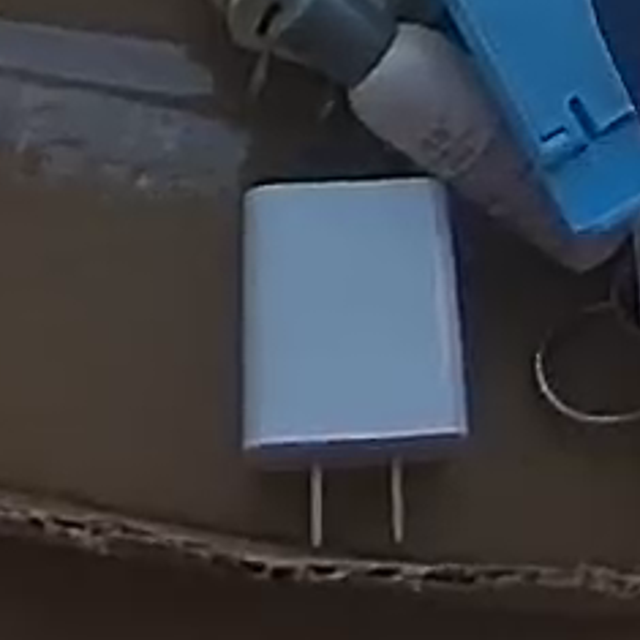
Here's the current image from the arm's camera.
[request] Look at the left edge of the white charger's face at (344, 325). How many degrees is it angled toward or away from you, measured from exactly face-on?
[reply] toward by 1 deg
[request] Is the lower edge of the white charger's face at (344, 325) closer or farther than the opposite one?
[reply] closer
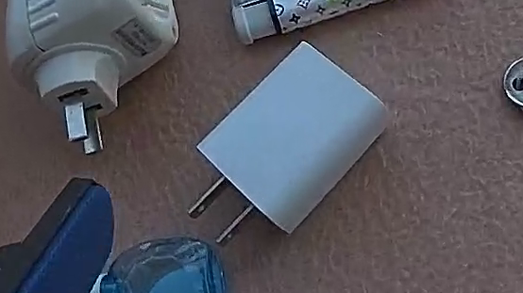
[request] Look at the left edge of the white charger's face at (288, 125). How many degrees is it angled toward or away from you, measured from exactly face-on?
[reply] away by 10 deg
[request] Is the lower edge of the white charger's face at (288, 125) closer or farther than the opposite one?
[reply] closer
